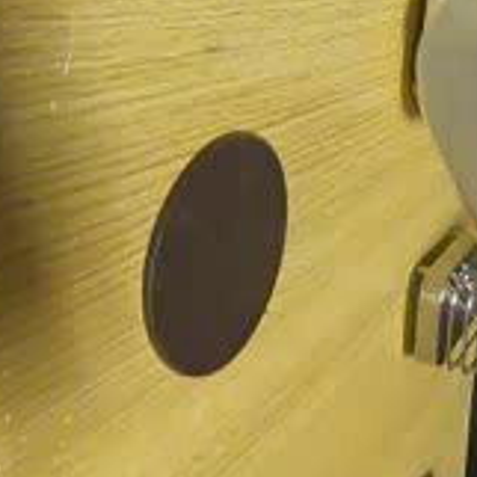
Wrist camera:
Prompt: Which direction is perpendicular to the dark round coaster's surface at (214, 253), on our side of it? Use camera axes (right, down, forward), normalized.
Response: (0.85, 0.24, -0.48)

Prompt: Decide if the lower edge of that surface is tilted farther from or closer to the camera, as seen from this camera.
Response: farther

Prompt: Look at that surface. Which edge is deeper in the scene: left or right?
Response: right

